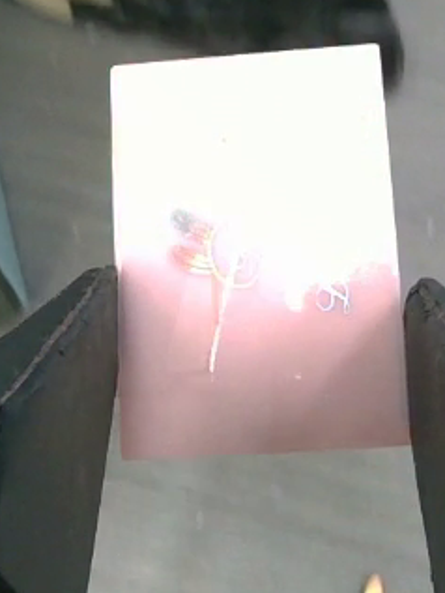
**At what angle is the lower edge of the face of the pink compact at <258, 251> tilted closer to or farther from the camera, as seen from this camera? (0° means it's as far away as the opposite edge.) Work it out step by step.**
Normal (right, down, forward): [-0.13, -0.04, -0.99]
Result: closer to the camera by 5°

